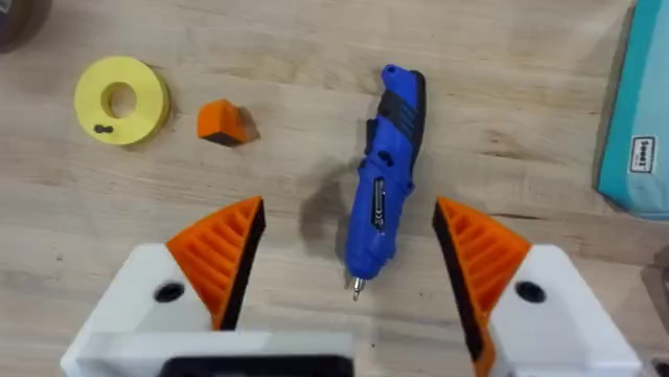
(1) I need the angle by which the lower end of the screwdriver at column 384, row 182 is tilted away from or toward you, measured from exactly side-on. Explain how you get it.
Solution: Ends: lower column 358, row 294; upper column 411, row 68
Axis, upper to lower (right, down, forward): (-0.24, 0.97, -0.03)
Result: 5 deg toward
